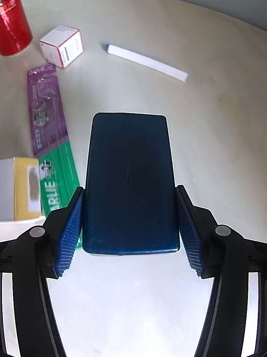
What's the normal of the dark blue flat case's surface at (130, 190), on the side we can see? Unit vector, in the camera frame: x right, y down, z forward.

x=0.02, y=-0.33, z=-0.94

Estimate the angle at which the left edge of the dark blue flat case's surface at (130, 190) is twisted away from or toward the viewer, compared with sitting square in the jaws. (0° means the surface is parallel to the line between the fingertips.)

0 degrees

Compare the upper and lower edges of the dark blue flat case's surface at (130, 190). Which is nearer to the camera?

lower

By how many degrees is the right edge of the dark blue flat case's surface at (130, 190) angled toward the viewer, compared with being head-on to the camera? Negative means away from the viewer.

0

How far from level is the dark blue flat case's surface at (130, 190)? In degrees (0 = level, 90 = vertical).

4 degrees

